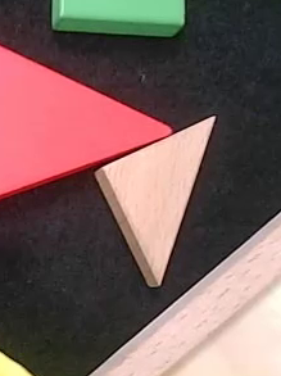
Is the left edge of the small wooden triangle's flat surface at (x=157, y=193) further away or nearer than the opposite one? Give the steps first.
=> Normal (right, down, forward): [0.37, -0.14, -0.92]
Result: nearer
